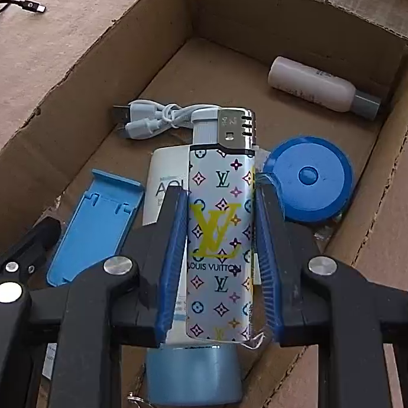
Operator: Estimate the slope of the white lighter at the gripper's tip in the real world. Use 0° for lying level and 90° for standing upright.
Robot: 19 deg.
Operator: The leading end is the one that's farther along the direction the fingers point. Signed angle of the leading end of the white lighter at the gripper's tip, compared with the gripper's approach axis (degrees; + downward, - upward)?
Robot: -61
